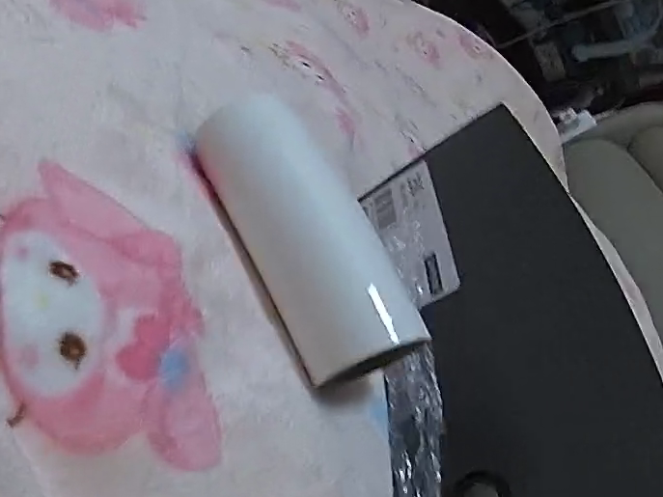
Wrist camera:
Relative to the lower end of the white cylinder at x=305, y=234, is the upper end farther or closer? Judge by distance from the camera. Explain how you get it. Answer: Ends: upper x=229, y=104; lower x=370, y=370
Axis, lower to upper (right, down, forward): (-0.42, -0.87, 0.26)
Result: Farther
